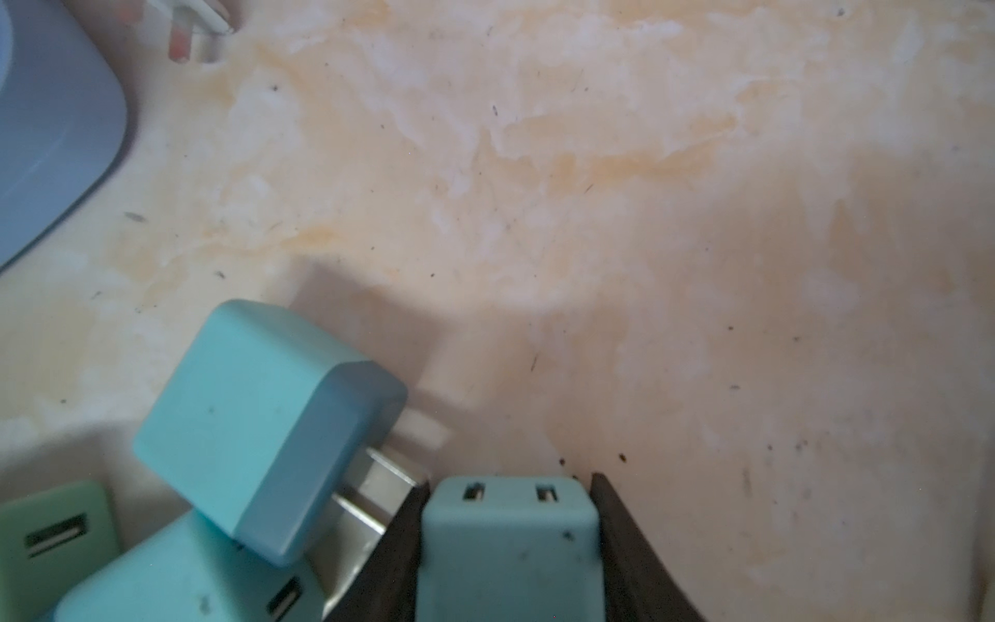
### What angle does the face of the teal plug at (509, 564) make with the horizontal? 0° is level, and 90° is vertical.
3 deg

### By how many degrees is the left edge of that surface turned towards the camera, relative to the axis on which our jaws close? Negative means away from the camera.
-1

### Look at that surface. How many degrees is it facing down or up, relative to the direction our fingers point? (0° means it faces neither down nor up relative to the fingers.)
up by 35 deg

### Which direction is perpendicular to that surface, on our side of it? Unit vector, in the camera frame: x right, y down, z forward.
[-0.02, -0.13, -0.99]

